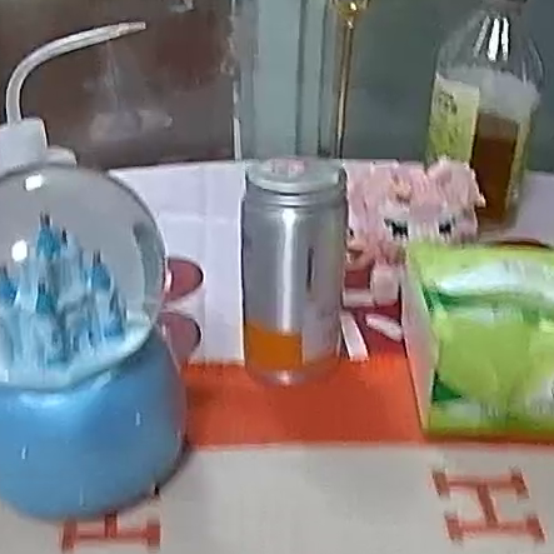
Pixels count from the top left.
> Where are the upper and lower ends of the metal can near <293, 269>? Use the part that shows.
<303, 158> and <285, 382>
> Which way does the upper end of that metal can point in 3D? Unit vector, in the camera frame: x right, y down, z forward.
(0.05, -0.92, -0.38)
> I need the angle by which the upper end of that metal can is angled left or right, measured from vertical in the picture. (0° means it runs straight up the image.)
right by 5 deg
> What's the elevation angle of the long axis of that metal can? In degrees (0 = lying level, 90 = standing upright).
81 deg
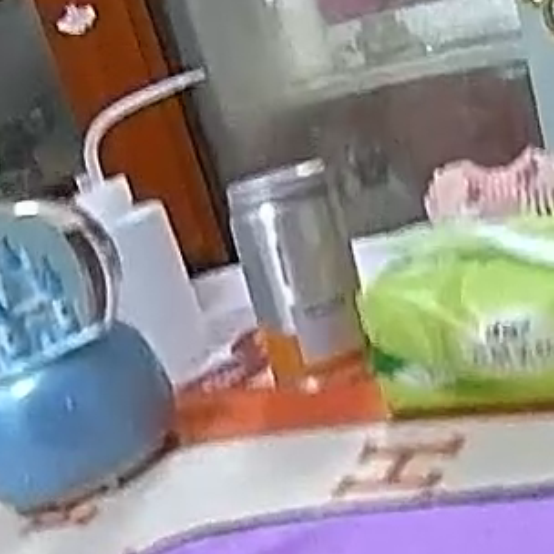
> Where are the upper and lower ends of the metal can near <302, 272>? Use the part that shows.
<281, 165> and <324, 379>
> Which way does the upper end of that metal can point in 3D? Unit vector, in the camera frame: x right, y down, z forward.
(-0.22, -0.97, -0.10)
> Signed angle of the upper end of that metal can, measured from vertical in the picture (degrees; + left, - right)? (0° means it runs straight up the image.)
11
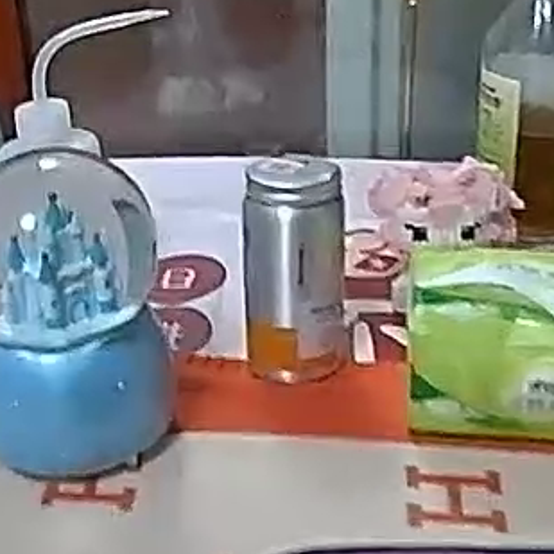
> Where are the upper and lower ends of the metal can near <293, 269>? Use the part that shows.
<287, 158> and <299, 382>
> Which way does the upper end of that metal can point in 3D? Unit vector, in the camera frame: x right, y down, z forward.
(-0.06, -0.92, -0.38)
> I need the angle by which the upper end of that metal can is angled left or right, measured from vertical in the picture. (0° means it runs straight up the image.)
left by 3 deg
